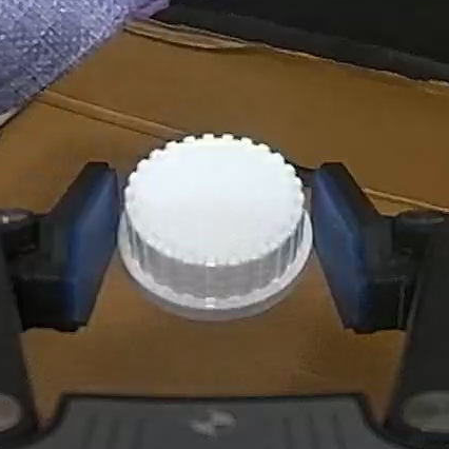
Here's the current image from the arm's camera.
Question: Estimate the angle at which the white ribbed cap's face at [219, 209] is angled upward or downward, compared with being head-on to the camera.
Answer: 42 degrees up

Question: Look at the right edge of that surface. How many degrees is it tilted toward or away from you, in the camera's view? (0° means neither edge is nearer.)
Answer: 1 degree away

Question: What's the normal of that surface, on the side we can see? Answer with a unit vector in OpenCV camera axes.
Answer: x=0.02, y=-0.66, z=-0.75

